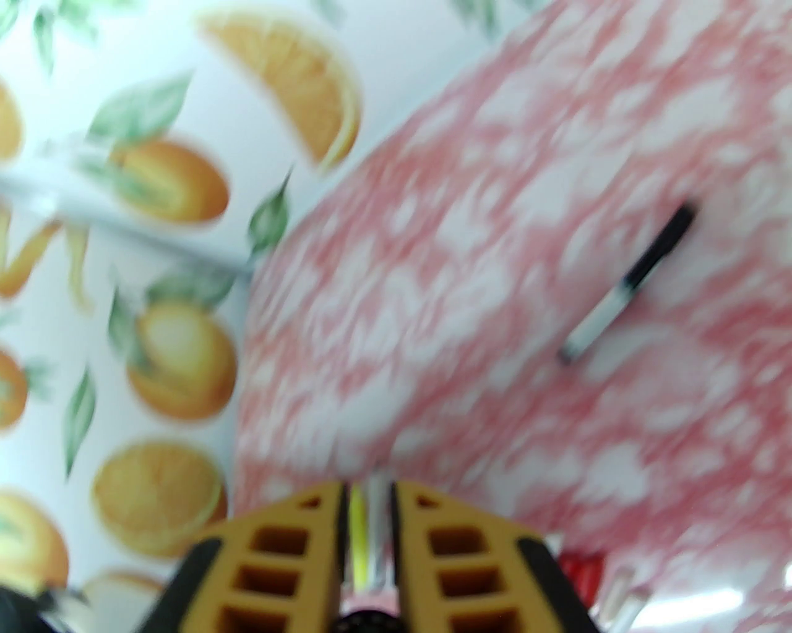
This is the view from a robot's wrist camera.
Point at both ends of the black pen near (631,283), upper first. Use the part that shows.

(693,204) and (560,359)

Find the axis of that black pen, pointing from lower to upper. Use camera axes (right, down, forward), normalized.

(0.58, -0.70, -0.42)

